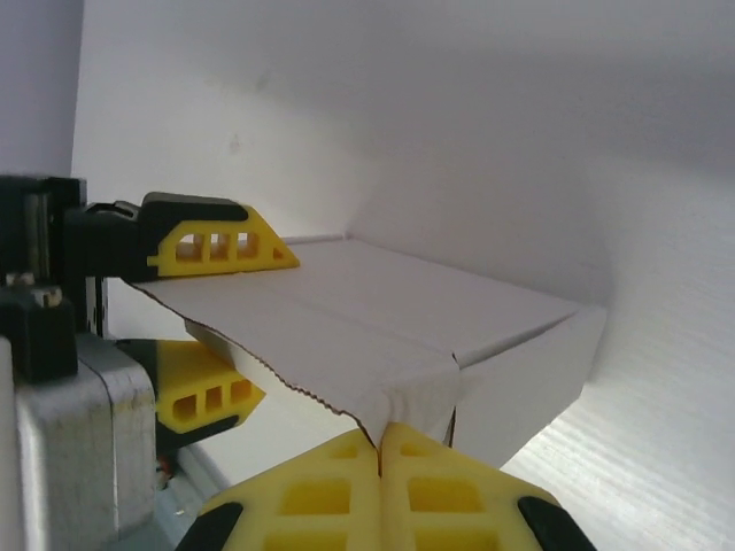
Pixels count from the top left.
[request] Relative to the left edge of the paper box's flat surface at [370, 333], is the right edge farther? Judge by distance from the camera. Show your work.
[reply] Normal (right, down, forward): x=0.12, y=-0.96, z=-0.23
Result: yes
